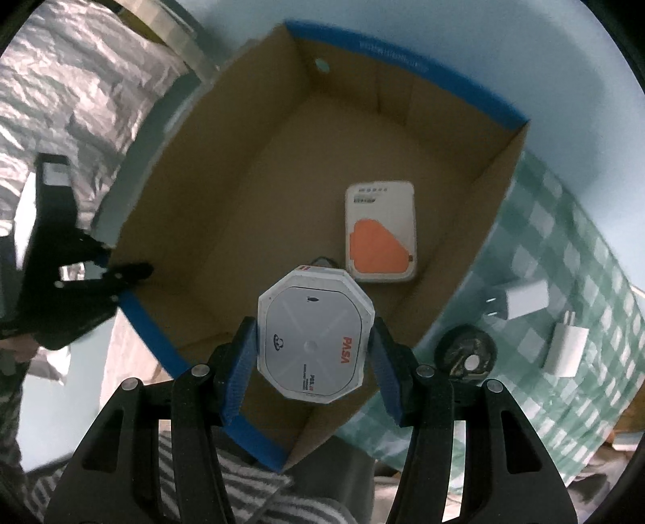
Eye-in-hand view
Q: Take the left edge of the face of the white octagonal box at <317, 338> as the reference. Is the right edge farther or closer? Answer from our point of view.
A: closer
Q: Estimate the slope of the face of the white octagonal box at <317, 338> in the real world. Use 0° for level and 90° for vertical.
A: 7 deg
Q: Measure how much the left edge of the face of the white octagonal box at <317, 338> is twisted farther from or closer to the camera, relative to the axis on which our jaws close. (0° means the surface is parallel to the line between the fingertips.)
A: 9 deg farther
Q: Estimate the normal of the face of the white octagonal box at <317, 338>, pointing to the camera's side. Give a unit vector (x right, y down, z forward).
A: [-0.11, 0.02, -0.99]
